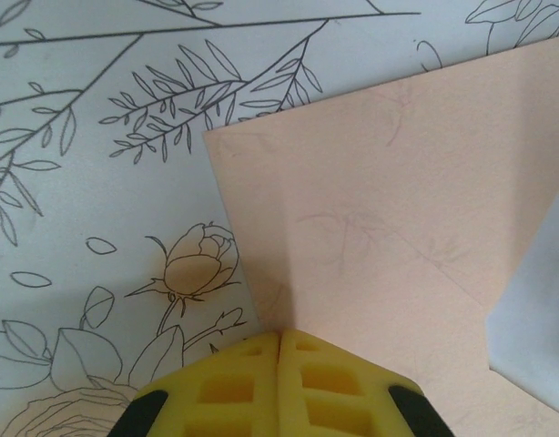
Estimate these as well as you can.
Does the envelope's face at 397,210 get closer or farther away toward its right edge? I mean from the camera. farther away
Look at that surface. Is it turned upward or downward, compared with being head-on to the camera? down
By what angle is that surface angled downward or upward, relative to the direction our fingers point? up by 13 degrees
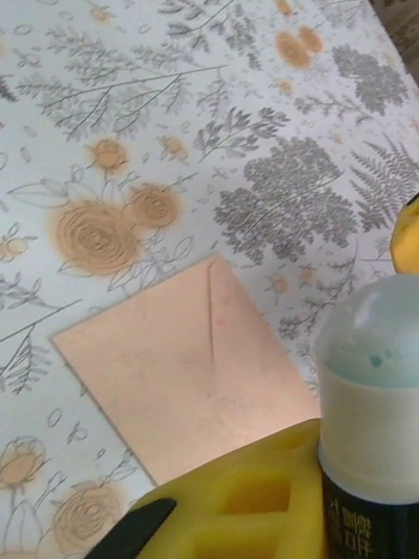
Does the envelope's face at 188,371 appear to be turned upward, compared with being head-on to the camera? yes
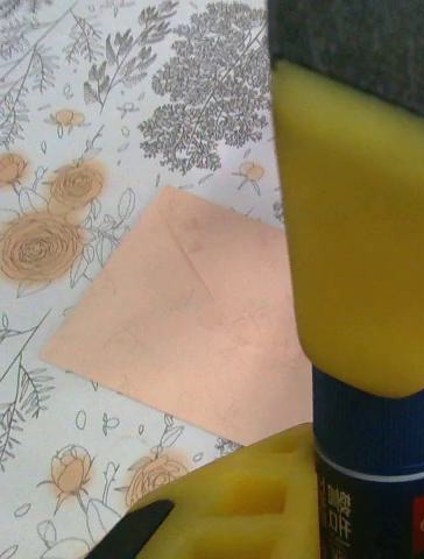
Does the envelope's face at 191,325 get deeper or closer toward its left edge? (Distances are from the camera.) deeper
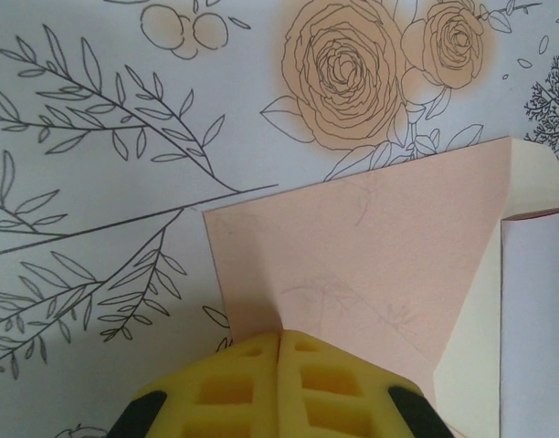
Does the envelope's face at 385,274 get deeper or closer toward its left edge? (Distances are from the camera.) closer
